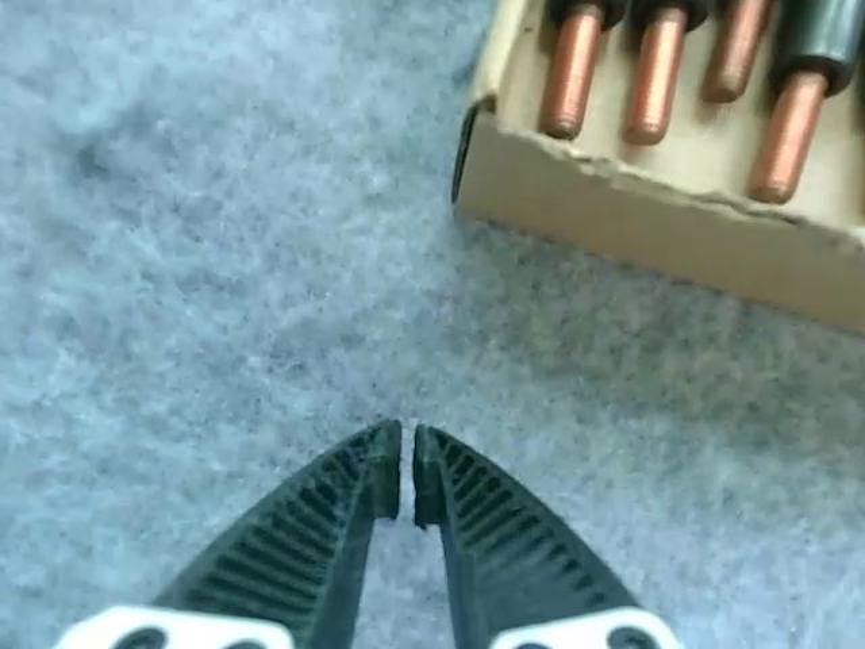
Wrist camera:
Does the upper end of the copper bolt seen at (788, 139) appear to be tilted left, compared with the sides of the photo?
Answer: No.
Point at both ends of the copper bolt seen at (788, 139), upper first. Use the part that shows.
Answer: (811, 71) and (767, 203)
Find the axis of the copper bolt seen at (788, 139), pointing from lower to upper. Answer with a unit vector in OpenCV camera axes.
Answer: [0.33, -0.94, 0.02]
